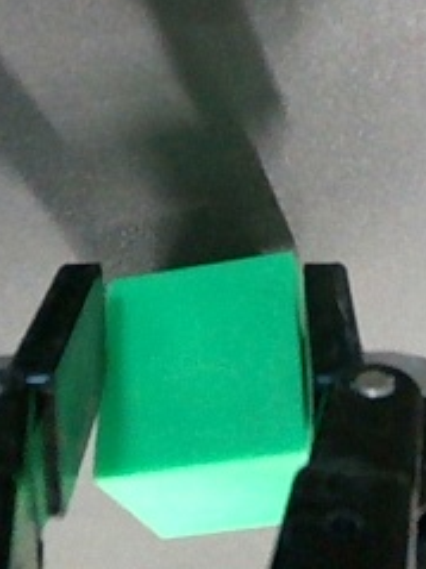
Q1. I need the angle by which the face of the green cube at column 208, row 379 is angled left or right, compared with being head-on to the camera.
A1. left by 11°

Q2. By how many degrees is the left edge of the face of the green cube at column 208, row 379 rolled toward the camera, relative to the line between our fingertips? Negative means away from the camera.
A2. -7

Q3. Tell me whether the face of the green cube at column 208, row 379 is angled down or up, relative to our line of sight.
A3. up

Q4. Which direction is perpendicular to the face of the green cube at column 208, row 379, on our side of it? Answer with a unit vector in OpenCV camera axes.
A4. (-0.18, -0.48, -0.86)

